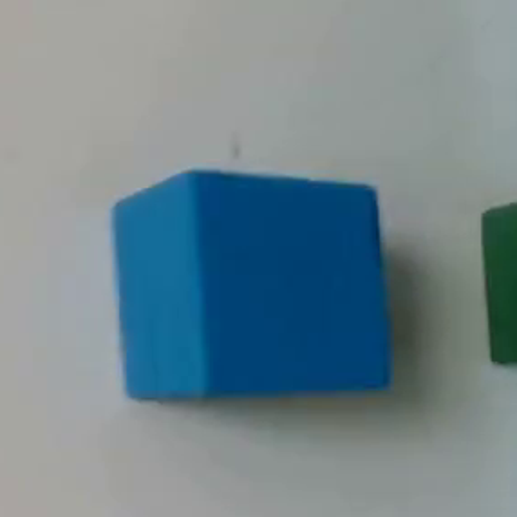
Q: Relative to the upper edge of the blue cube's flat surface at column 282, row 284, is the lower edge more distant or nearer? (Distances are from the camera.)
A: Nearer
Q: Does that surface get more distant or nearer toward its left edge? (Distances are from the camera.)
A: Nearer
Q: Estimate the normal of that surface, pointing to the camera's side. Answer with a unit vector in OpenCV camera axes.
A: [0.42, -0.16, -0.89]
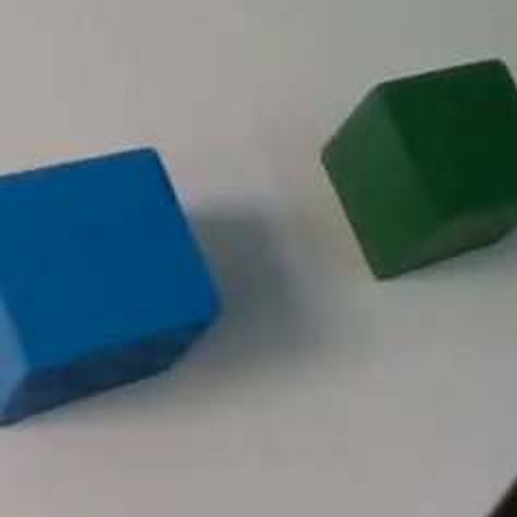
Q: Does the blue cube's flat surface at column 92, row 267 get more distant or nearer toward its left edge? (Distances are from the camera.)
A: Nearer
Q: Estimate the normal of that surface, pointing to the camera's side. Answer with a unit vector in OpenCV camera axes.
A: [0.27, -0.43, -0.86]
